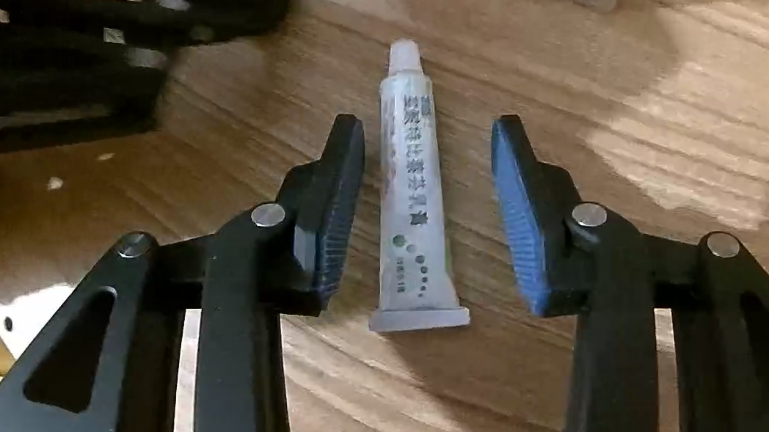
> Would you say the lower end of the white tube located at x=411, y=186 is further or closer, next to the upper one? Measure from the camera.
Closer
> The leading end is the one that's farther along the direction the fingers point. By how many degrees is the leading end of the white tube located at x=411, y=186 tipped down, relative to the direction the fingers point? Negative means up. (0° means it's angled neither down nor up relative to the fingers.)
-35
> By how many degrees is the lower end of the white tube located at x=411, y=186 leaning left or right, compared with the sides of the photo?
4° right
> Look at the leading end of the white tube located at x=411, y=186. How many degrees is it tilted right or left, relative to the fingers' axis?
5° left
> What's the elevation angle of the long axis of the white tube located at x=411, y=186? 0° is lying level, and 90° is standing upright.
2°
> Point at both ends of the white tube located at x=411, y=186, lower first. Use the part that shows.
x=422, y=331 and x=402, y=39
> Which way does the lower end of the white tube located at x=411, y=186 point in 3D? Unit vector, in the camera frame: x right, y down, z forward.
[0.03, 0.96, -0.26]
